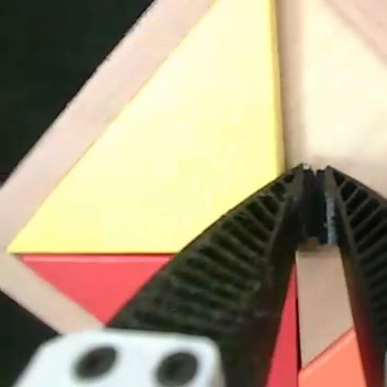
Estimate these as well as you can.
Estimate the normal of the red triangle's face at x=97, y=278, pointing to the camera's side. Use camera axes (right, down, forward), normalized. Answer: x=-0.33, y=0.39, z=-0.86
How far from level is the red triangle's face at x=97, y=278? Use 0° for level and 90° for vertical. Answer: 3 deg
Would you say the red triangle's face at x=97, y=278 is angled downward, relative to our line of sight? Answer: Yes
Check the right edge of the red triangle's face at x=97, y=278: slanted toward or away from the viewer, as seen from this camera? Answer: Toward
